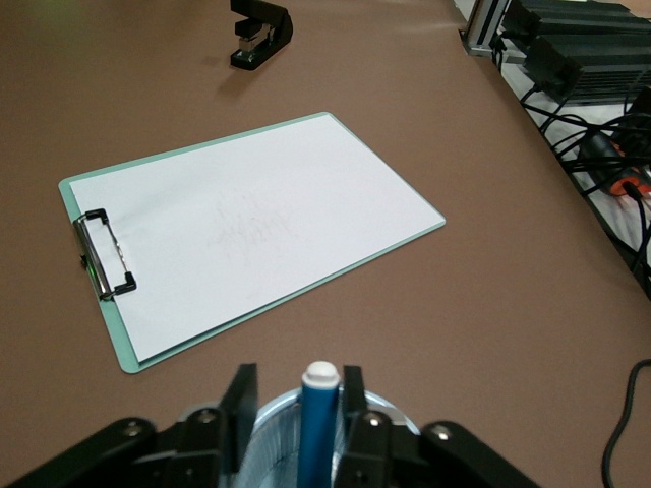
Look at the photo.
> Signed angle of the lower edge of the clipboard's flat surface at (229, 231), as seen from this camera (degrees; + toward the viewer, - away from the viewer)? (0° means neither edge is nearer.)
43
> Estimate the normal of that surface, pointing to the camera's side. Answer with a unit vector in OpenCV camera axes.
[0.11, -0.66, -0.74]
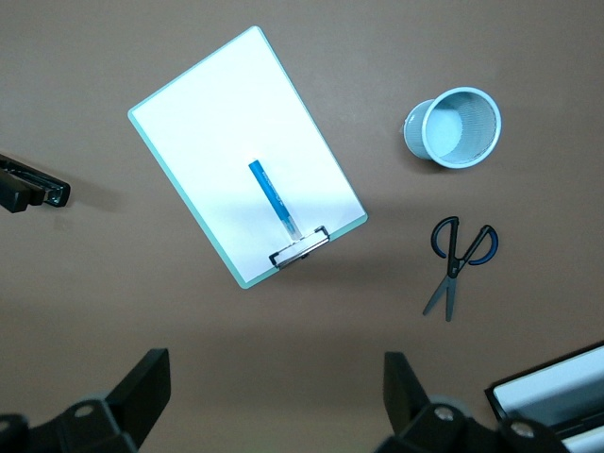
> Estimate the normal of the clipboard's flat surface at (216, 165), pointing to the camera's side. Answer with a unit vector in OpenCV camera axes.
[-0.04, 0.20, -0.98]
